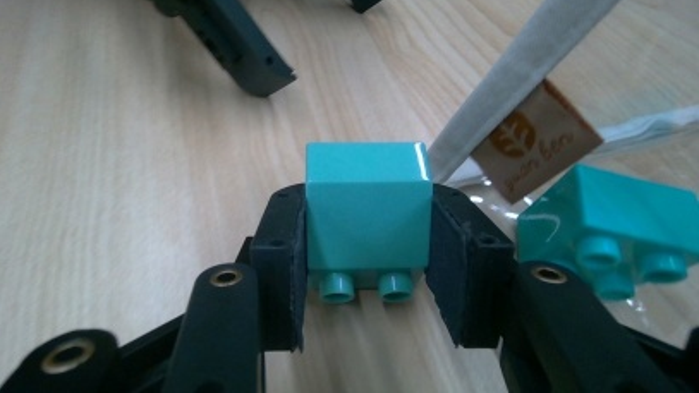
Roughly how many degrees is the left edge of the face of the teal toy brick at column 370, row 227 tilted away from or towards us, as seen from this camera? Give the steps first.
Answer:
Normal (right, down, forward): (0.03, 0.12, -0.99)
Result: 5° towards
